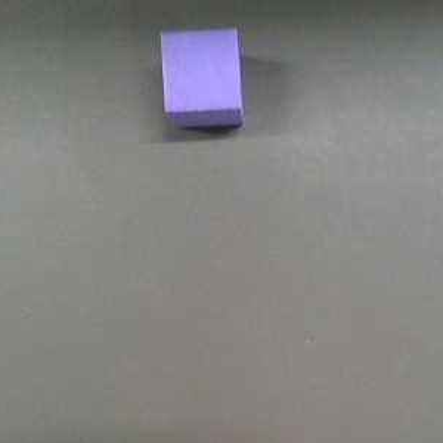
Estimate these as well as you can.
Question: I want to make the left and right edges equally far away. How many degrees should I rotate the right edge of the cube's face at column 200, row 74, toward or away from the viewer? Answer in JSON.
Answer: {"turn": "away", "degrees": 6}

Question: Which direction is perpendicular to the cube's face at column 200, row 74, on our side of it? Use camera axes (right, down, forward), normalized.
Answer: x=-0.06, y=-0.05, z=-1.00

